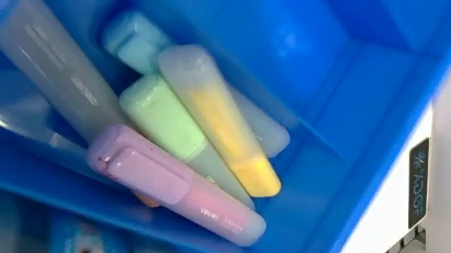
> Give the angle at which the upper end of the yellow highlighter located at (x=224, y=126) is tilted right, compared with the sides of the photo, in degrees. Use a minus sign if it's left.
-32
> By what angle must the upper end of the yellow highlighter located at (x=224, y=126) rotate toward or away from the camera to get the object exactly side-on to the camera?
Turn it 45 degrees away from the camera
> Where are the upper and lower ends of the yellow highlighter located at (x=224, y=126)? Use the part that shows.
(x=174, y=44) and (x=269, y=198)
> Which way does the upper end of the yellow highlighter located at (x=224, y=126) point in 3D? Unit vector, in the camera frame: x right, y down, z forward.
[-0.37, -0.63, -0.68]
